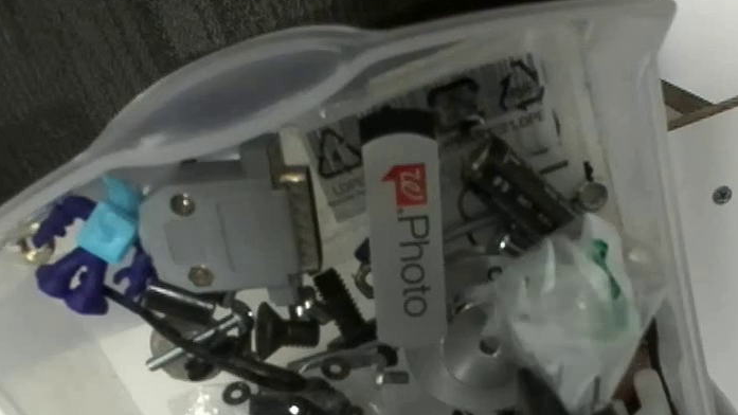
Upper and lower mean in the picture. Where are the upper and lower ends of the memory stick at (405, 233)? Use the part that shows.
(393, 109) and (416, 350)
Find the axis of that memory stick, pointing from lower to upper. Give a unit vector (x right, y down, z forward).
[-0.10, -0.98, -0.16]
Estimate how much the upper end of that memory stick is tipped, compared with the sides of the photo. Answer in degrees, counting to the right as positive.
-5
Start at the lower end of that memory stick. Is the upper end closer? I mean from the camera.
yes
